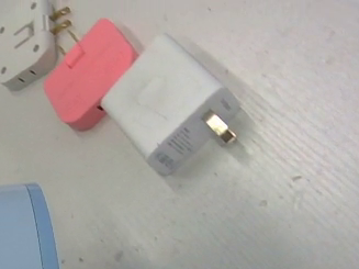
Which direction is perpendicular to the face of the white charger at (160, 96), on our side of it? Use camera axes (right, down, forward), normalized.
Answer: [-0.39, -0.38, -0.84]
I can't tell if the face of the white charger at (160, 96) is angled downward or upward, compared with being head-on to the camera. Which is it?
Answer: Up.
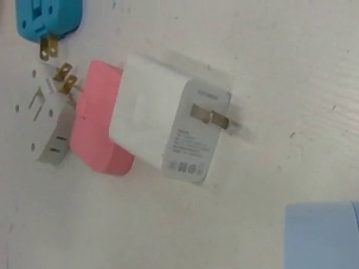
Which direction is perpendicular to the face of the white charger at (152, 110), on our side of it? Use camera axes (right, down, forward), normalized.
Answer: [-0.77, -0.19, -0.61]
